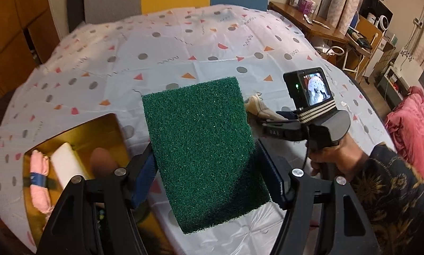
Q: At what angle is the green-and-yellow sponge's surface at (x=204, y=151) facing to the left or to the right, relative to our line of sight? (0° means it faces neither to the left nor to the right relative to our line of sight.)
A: 5 degrees to the right
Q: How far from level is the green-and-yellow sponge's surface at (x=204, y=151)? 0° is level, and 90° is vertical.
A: 26 degrees
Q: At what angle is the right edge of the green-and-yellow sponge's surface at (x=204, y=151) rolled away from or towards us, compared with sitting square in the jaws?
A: 5 degrees away from us
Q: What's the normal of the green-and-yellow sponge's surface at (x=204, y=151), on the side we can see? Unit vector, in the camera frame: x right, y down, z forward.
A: (0.13, -0.10, -0.99)
